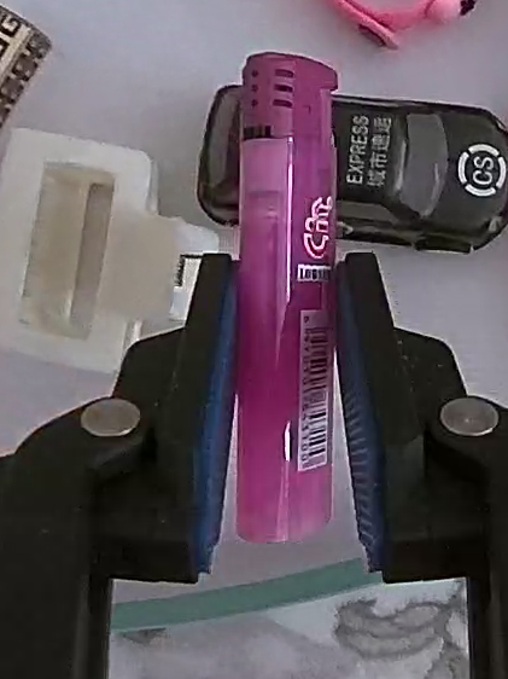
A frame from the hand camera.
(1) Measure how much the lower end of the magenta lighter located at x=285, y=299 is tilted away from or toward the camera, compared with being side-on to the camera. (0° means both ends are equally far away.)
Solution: 6° away
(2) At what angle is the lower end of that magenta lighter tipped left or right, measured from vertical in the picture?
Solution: 0°
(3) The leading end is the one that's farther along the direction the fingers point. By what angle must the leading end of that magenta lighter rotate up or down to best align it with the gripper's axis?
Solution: turn it 64° down
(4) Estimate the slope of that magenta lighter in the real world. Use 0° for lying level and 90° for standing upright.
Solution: 6°
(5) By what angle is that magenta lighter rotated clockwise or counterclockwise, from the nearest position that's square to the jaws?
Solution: 0°
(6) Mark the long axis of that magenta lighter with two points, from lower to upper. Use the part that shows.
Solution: x=283, y=542 and x=286, y=53
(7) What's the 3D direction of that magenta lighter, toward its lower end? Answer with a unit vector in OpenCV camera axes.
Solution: [-0.01, 0.99, 0.15]
